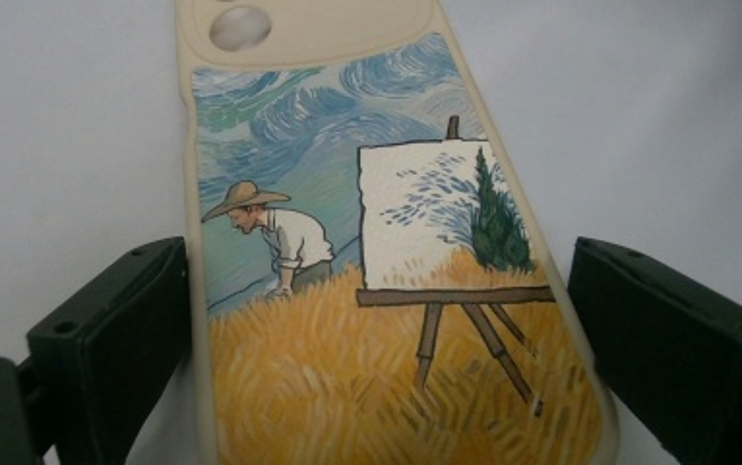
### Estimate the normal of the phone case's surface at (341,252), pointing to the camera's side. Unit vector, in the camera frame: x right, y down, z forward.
[0.03, -0.48, -0.88]

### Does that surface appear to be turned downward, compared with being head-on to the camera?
No

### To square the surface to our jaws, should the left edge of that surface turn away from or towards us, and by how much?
Turn it towards us by 3 degrees

